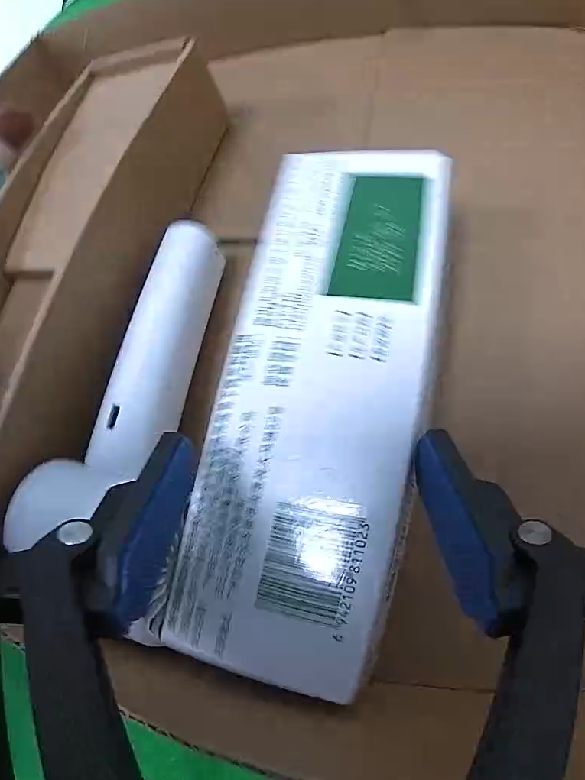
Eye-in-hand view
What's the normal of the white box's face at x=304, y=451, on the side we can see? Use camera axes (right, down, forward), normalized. x=-0.27, y=-0.26, z=-0.93
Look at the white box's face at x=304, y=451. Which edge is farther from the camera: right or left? left
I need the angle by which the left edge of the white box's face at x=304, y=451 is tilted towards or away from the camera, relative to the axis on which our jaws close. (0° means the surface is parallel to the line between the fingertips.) away by 15 deg
